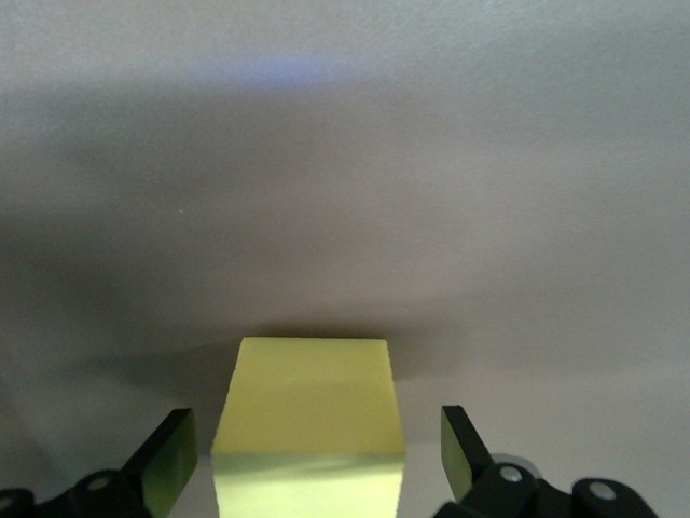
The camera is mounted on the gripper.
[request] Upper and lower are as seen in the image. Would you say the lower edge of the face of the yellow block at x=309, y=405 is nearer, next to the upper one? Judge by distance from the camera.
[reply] yes
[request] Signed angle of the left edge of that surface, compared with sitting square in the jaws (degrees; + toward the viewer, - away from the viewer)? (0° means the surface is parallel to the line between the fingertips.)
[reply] 2
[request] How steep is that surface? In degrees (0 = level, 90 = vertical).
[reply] 86 degrees
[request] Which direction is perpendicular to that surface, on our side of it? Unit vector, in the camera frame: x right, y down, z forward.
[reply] (0.02, -0.92, -0.39)
